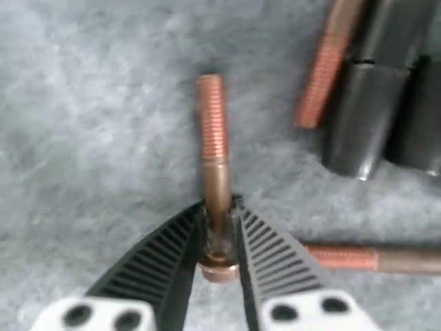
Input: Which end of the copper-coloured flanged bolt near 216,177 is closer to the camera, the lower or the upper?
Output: Upper.
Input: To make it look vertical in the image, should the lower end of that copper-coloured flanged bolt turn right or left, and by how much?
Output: Turn it left by 3°.
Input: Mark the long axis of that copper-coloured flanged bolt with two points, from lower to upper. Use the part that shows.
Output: 221,282 and 211,74
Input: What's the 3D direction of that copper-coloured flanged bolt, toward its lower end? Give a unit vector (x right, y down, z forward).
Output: (0.05, 0.98, 0.17)
